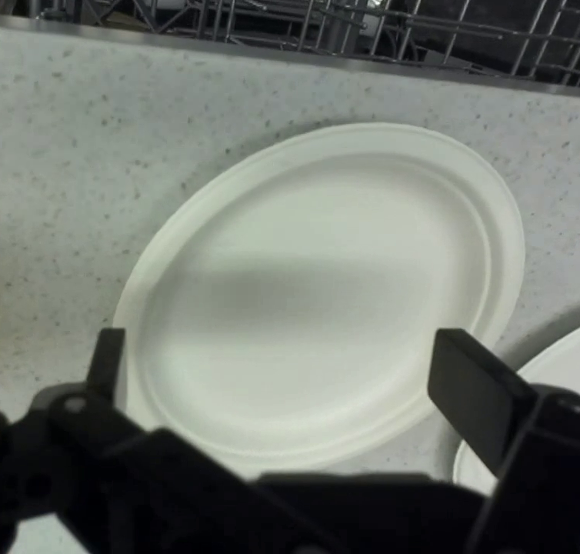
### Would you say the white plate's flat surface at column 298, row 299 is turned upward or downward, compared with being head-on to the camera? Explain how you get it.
Normal (right, down, forward): [0.36, 0.52, -0.78]
Result: down

